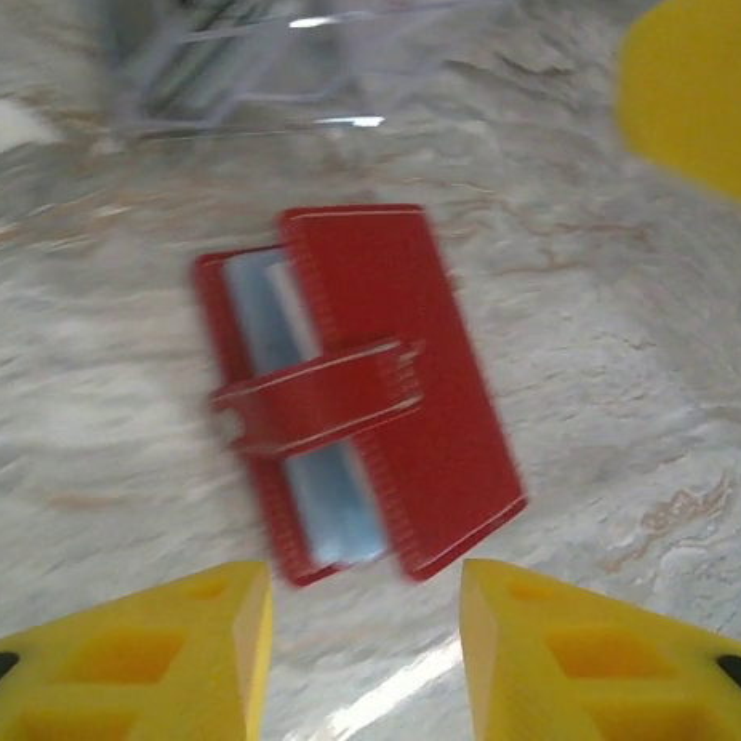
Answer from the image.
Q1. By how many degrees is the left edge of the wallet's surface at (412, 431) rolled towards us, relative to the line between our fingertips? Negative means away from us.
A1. 41

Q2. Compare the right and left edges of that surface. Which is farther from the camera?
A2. right

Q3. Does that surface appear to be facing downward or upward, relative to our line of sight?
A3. up

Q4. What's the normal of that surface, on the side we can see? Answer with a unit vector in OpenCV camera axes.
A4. x=0.66, y=-0.27, z=-0.70

